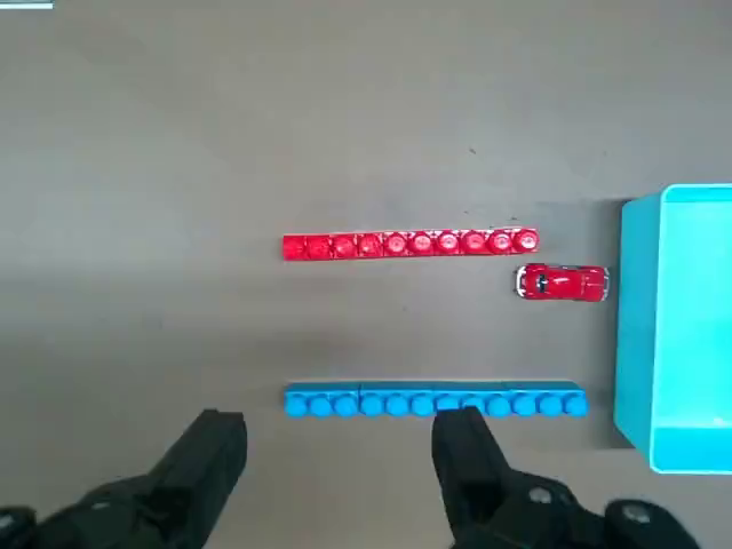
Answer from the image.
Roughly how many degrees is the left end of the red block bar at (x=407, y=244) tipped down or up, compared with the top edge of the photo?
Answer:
down by 2 degrees
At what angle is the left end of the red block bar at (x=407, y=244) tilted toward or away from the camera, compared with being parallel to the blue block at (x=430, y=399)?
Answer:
away from the camera by 4 degrees
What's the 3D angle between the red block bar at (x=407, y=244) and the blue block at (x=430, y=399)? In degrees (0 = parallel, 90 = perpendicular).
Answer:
4 degrees
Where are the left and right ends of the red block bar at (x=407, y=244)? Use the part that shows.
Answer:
(x=282, y=248) and (x=538, y=240)
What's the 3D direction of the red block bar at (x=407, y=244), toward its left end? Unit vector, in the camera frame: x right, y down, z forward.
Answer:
(-1.00, 0.03, 0.08)
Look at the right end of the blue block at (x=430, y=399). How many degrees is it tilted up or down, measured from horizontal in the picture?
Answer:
up by 1 degree
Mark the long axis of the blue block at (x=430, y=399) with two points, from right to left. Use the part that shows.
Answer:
(x=586, y=395) and (x=285, y=401)
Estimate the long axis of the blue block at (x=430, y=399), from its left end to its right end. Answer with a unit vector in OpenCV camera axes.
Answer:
(1.00, -0.02, -0.02)
